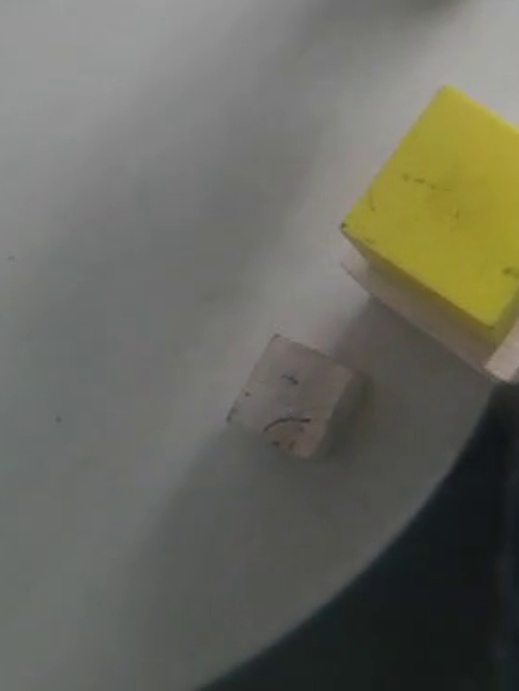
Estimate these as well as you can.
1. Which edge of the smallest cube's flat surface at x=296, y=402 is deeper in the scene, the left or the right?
The left edge
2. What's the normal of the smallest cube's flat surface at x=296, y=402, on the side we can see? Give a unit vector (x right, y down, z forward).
[-0.26, -0.12, -0.96]
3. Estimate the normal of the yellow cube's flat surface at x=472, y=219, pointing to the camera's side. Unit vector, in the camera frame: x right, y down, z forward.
[-0.29, -0.11, -0.95]
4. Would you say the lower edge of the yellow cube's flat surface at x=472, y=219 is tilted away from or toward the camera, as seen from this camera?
Toward the camera
